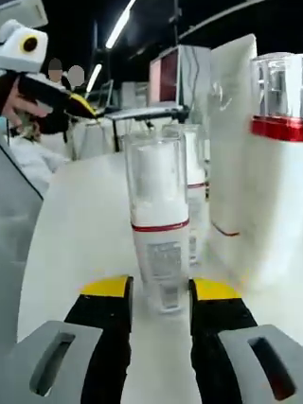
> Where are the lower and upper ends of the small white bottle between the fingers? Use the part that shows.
<169, 312> and <152, 131>
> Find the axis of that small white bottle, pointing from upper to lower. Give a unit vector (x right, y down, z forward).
x=0.10, y=0.92, z=0.38
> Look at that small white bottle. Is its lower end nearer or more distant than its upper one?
more distant
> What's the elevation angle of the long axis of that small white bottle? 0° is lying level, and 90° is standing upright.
85 degrees
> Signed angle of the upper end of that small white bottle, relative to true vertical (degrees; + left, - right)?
1
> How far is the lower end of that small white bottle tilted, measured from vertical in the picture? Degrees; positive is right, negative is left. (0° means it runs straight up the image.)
6
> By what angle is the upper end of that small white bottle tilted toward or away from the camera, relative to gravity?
away by 5 degrees
